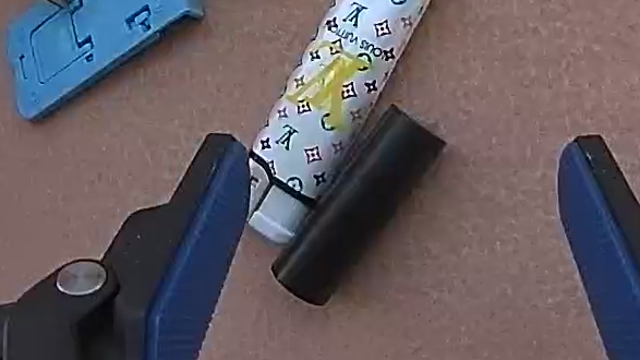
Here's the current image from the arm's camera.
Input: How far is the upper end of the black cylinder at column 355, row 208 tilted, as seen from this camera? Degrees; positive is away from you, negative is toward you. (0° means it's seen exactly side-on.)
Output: -13
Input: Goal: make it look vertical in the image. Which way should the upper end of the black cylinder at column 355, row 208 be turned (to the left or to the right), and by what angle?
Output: Turn it left by 35°
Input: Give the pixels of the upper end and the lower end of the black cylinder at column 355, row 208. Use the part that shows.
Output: column 416, row 120 and column 294, row 294
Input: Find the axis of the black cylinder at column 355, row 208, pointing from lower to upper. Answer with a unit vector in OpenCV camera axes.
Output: [0.55, -0.81, -0.21]
